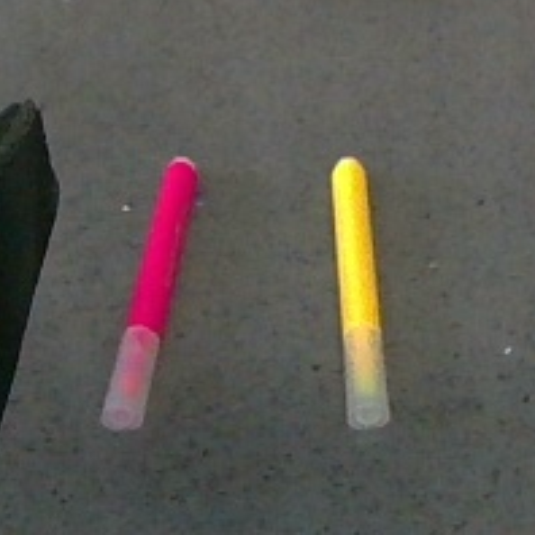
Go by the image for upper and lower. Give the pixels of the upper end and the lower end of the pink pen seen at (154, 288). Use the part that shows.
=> (186, 158) and (119, 430)
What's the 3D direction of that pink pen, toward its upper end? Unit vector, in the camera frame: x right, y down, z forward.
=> [0.09, -0.74, 0.66]
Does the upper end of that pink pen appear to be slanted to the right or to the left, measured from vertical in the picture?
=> right
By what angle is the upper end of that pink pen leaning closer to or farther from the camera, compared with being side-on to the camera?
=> farther by 40°
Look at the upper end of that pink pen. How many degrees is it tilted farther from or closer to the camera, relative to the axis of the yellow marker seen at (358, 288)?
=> farther by 1°
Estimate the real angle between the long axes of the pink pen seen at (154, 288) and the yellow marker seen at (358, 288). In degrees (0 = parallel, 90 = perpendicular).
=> 6°
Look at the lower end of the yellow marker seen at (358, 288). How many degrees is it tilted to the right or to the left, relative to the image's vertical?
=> right by 5°
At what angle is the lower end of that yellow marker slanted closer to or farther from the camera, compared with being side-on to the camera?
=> closer by 40°
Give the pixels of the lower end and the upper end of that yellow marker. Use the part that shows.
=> (369, 428) and (347, 158)
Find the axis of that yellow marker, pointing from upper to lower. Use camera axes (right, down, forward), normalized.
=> [0.01, 0.76, -0.65]
